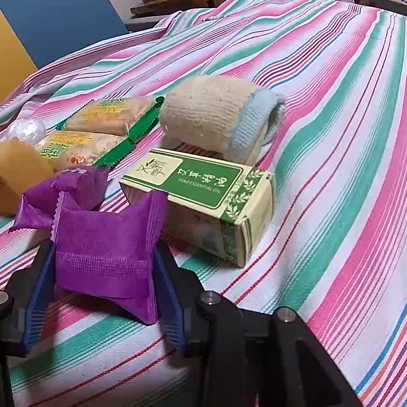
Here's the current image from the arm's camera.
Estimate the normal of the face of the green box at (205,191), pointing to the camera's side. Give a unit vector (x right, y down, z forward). (-0.21, -0.66, -0.72)
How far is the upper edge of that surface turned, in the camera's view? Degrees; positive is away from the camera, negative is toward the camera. 45
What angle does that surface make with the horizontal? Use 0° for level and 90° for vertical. 3 deg
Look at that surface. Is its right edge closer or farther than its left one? Closer
